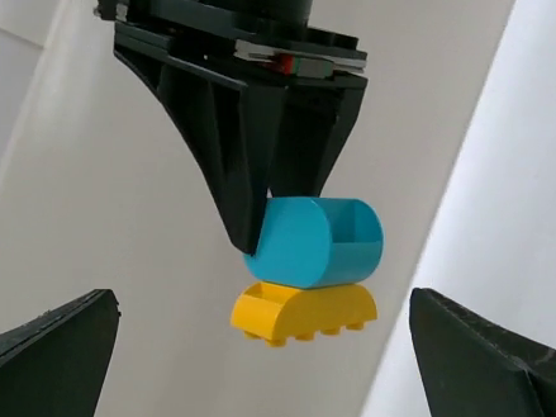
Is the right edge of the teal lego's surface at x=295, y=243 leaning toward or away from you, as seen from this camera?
Toward
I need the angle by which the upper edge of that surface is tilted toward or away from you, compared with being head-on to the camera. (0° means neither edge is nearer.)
0°
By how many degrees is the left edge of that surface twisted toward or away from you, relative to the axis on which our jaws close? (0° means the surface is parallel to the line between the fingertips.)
52° away
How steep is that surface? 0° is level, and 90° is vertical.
29°
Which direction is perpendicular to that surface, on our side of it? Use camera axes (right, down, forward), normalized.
(-0.79, -0.04, -0.62)
